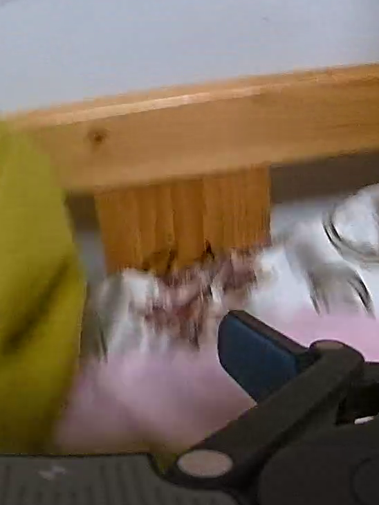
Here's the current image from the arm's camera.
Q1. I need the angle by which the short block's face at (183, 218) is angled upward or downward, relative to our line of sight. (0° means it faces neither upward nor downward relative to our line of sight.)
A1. downward by 23 deg

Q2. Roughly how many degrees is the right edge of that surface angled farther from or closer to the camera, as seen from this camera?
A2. farther from the camera by 4 deg

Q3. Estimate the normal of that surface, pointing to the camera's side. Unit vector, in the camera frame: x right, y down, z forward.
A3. x=0.08, y=0.45, z=-0.89

